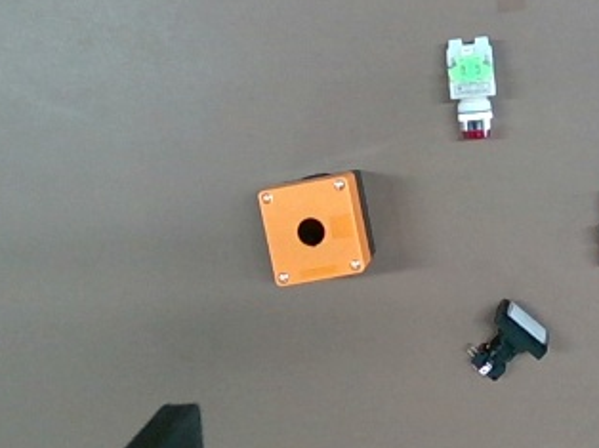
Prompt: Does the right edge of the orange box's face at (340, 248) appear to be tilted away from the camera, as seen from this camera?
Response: no

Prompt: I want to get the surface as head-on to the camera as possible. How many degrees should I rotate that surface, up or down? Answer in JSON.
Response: {"turn": "up", "degrees": 13}

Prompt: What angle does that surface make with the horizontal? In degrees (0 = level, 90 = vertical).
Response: 1 degree

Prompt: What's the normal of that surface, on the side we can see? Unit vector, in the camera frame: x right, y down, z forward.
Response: [-0.25, 0.18, -0.95]

